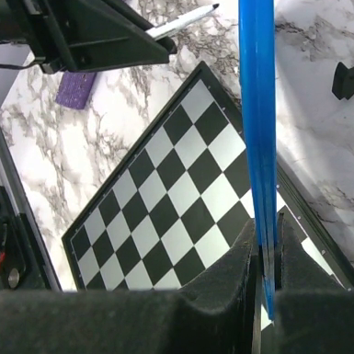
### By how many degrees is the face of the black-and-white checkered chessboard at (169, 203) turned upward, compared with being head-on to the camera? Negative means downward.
8

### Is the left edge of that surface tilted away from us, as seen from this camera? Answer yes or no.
Yes

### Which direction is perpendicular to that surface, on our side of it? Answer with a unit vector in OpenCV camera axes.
x=-0.74, y=-0.15, z=-0.66

